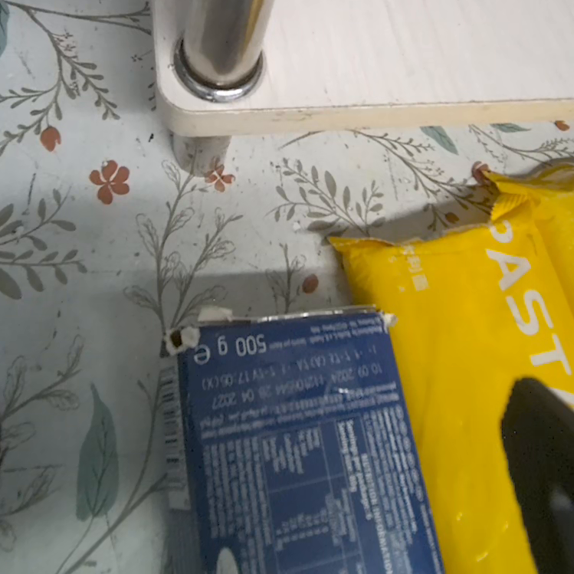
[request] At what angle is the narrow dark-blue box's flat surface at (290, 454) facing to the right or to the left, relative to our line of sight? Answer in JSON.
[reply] {"direction": "right", "degrees": 14}
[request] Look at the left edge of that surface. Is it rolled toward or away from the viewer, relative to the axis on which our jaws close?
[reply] Toward.
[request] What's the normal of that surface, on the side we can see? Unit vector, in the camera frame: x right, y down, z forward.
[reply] [0.24, -0.20, -0.95]
